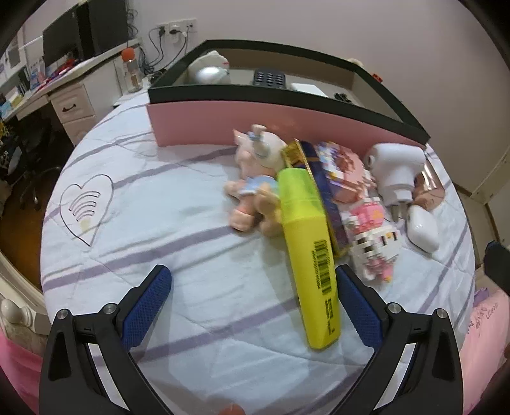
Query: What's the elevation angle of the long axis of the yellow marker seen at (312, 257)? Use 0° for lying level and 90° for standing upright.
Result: 20°
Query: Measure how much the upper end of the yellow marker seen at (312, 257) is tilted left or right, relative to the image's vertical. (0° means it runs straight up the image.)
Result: left by 10°
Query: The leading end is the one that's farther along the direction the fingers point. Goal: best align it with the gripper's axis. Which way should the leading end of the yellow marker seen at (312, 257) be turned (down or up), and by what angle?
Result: turn it down by 64°
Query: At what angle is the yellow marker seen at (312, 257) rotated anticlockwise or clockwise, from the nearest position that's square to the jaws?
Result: anticlockwise by 12°
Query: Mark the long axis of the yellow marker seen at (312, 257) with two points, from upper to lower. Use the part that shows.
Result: (292, 166) and (323, 348)
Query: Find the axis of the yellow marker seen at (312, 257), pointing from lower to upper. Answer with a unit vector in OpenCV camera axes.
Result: (-0.18, -0.97, 0.18)
